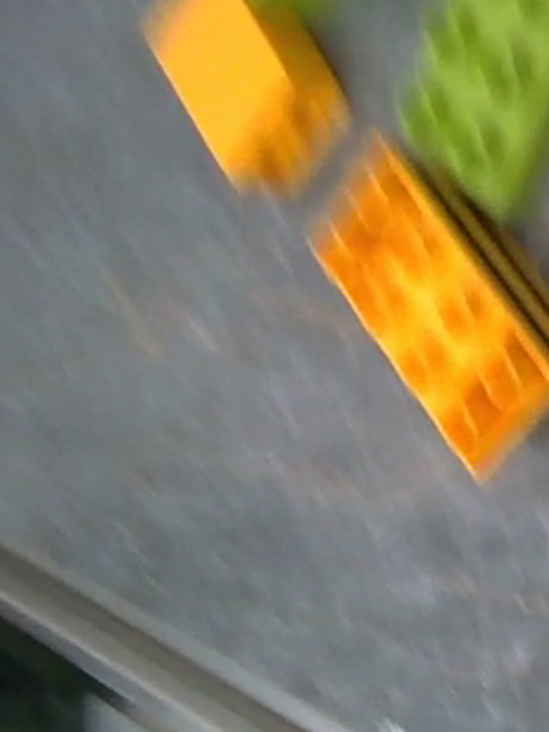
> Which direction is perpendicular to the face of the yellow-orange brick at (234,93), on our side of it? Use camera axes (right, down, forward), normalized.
x=-0.80, y=0.07, z=-0.60
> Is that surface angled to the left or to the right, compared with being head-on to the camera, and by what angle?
54 degrees left.
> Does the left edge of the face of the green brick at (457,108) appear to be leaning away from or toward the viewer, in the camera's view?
Away.
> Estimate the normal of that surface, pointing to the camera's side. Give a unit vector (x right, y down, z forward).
x=-0.78, y=0.11, z=-0.62
